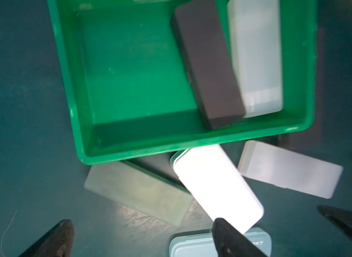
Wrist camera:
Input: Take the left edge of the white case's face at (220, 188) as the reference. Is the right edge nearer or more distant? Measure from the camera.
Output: more distant
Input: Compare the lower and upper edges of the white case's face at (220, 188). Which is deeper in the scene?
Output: the lower edge
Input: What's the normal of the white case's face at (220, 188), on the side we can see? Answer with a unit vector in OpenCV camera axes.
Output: (0.28, 0.10, -0.95)
